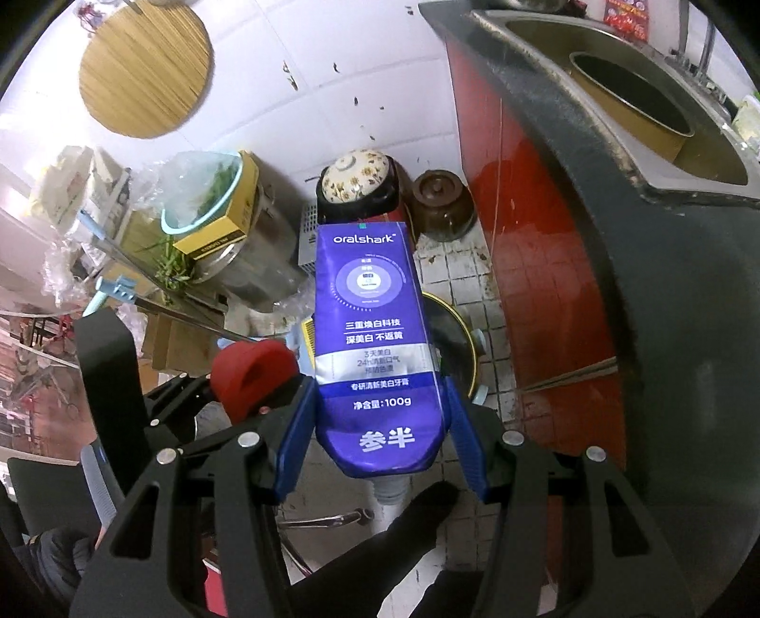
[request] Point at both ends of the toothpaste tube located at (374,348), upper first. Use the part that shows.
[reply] (356,217) and (394,477)
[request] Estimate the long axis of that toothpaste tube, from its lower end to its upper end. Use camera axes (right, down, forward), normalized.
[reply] (-0.14, -0.91, 0.40)
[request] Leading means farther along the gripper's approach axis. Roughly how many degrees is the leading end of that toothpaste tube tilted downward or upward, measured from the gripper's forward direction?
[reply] 52° upward
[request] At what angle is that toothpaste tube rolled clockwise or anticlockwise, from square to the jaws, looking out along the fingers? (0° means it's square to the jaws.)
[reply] 11° anticlockwise
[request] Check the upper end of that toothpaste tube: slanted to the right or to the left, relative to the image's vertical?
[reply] to the left
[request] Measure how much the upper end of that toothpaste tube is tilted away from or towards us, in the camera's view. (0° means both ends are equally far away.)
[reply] 20° away from us
